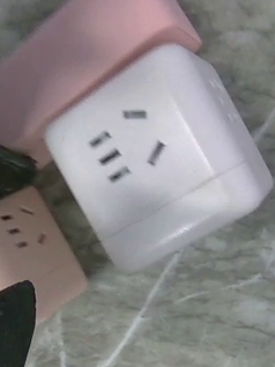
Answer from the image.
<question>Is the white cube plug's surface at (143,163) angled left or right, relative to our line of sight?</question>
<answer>left</answer>
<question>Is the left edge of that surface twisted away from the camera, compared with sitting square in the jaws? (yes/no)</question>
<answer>yes</answer>
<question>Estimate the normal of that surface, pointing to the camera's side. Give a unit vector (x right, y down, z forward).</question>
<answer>(-0.36, 0.10, -0.93)</answer>
